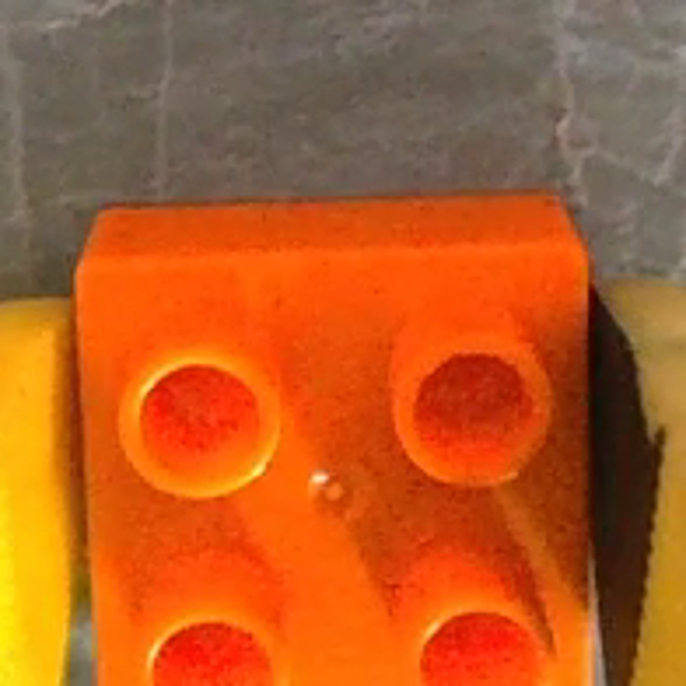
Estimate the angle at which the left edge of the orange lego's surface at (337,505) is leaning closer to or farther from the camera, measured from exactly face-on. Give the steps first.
Normal (right, down, forward): (0.02, 0.34, -0.94)
Result: 1° closer to the camera
